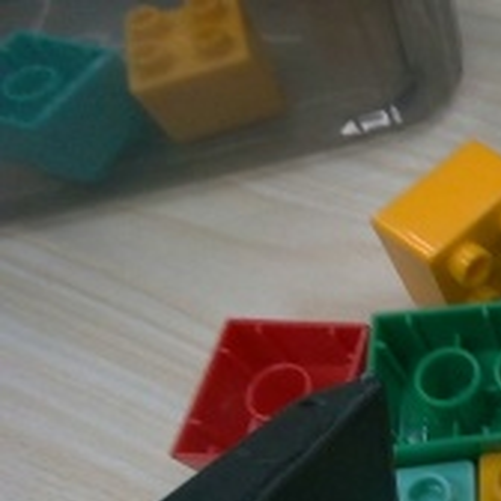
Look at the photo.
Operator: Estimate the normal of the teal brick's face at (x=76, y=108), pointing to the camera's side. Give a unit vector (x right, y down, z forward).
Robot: [0.05, 0.78, -0.63]
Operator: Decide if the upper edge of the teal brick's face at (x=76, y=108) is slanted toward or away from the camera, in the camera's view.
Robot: Toward
